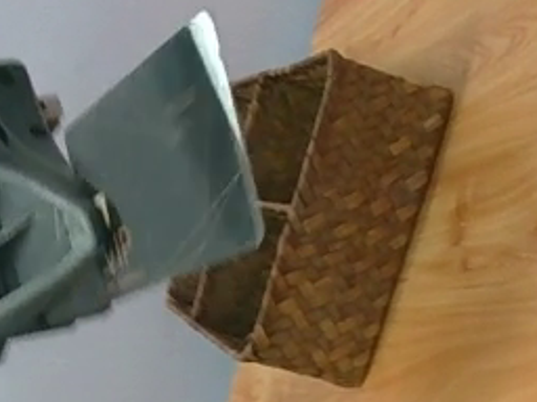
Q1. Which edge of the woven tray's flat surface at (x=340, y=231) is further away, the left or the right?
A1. The right edge

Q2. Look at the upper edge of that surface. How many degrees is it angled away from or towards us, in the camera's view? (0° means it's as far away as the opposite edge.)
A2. Towards us by 5°

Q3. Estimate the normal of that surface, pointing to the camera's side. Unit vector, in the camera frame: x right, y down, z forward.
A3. x=0.32, y=0.04, z=-0.95

